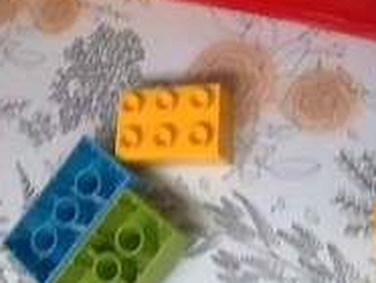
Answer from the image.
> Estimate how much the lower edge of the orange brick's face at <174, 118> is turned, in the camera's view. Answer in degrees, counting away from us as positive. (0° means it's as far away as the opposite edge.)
-15
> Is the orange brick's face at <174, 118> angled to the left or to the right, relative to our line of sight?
Left
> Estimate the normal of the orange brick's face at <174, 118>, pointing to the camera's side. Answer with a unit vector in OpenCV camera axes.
x=-0.35, y=-0.22, z=-0.91
